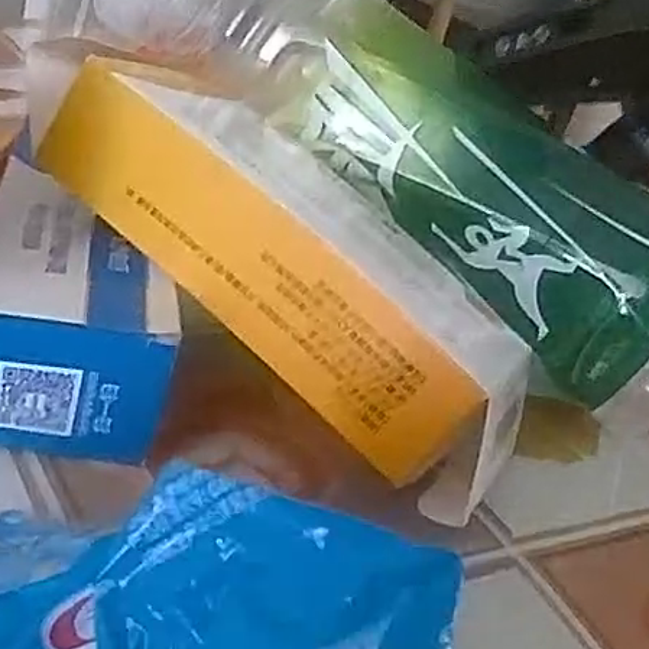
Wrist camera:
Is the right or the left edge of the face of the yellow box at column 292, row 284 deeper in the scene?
Left.
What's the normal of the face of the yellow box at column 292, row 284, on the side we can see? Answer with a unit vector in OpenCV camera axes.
(-0.31, 0.15, -0.94)
